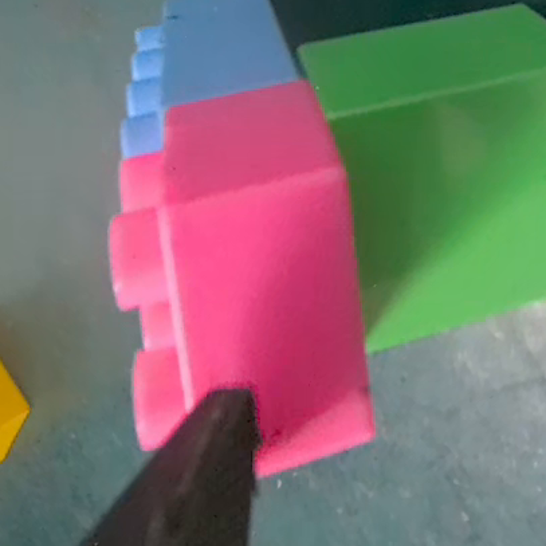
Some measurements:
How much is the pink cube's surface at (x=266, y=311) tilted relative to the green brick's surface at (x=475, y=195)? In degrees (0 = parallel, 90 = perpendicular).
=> 4°
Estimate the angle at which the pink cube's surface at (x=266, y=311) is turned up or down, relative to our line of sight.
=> Down by 25°
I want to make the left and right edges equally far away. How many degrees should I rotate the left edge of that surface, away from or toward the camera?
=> Turn it away from the camera by 5°
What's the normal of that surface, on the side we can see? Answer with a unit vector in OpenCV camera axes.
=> x=0.09, y=0.40, z=-0.91
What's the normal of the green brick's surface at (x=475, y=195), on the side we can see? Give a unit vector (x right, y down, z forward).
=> x=0.15, y=0.42, z=-0.89
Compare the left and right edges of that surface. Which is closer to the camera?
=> Left
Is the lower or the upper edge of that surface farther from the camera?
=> Lower
